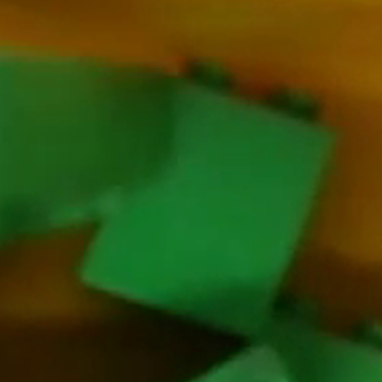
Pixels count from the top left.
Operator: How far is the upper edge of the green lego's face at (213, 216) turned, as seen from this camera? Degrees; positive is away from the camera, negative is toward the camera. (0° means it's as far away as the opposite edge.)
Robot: 2
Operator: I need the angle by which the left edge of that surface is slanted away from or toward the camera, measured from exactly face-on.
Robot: 6 degrees toward
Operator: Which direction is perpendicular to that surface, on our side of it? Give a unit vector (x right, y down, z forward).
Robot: [0.08, -0.06, -1.00]
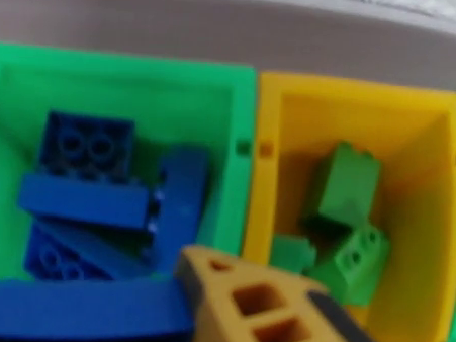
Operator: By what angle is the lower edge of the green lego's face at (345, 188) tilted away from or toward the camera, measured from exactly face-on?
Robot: 14 degrees toward
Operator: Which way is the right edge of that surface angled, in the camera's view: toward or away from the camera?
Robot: away
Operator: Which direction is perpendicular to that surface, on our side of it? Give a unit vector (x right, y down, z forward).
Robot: [0.19, -0.26, -0.95]
